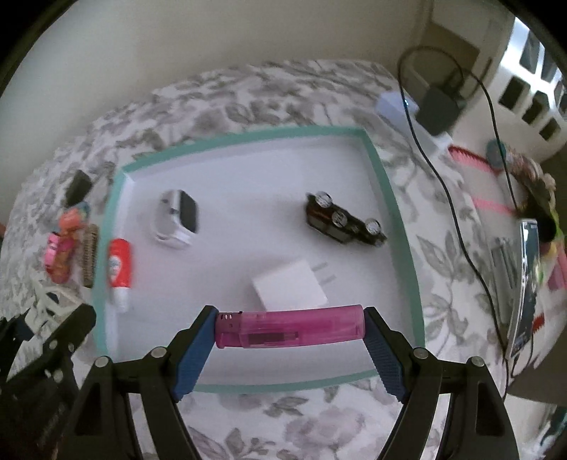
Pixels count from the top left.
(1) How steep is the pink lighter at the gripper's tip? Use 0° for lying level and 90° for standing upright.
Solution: 2 deg
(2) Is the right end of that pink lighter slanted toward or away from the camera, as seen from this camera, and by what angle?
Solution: away by 1 deg
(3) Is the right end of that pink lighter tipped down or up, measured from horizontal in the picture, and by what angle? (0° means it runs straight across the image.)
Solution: up by 4 deg
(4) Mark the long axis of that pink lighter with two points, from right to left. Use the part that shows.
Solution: (x=364, y=321) and (x=215, y=330)
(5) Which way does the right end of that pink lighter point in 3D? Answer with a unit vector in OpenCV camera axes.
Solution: [1.00, -0.06, 0.02]
